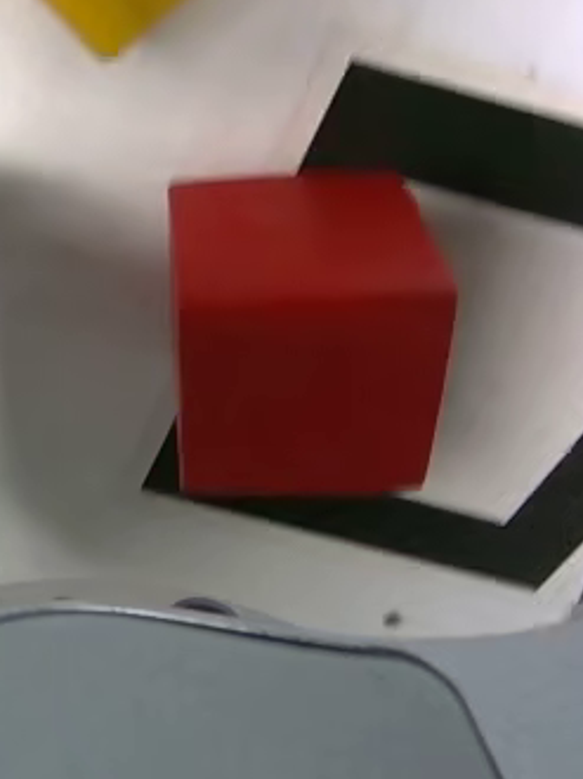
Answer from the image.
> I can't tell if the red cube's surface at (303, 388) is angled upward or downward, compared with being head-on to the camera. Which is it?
downward
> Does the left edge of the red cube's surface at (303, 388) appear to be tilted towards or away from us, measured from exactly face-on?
towards us
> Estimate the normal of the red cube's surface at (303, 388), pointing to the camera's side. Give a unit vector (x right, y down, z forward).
x=0.16, y=0.60, z=-0.78
